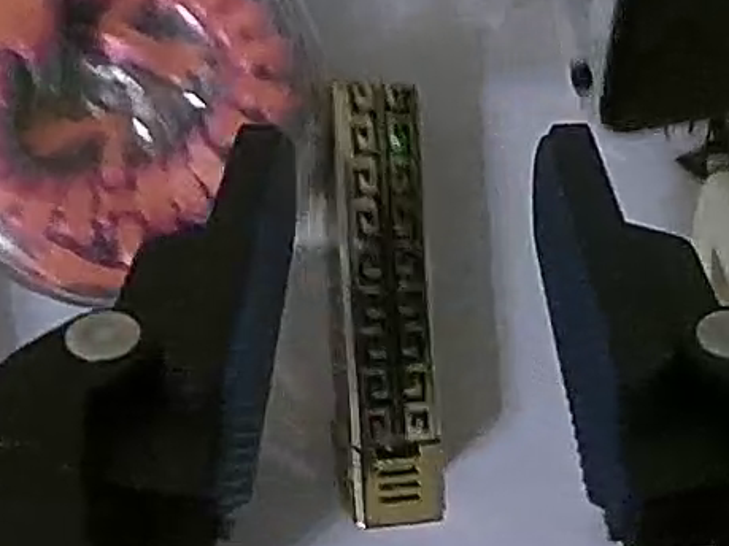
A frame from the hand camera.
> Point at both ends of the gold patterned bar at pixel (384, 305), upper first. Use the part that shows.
(373, 80) and (397, 527)
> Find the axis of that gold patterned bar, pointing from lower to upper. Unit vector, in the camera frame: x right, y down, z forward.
(-0.05, -1.00, -0.06)
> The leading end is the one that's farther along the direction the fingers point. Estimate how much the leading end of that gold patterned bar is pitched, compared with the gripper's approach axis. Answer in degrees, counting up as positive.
56
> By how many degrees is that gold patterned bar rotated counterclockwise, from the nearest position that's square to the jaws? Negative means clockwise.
4
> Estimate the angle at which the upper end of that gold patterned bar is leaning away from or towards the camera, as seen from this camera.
5° towards the camera.
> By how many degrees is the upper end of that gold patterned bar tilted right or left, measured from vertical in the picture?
3° left.
